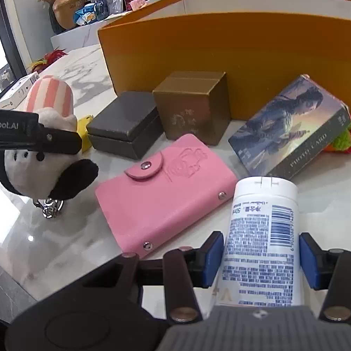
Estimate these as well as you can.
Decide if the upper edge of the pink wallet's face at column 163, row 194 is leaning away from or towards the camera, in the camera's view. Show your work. Normal (right, down, forward): x=-0.24, y=-0.66, z=-0.71
Result: Away from the camera
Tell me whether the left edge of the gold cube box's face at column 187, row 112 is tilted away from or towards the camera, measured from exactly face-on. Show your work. Normal (right, down, forward): x=-0.47, y=0.67, z=-0.58
Result: Away from the camera
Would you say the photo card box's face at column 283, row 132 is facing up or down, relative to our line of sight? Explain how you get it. Normal (right, down, forward): x=-0.72, y=-0.38, z=-0.59
Result: Up
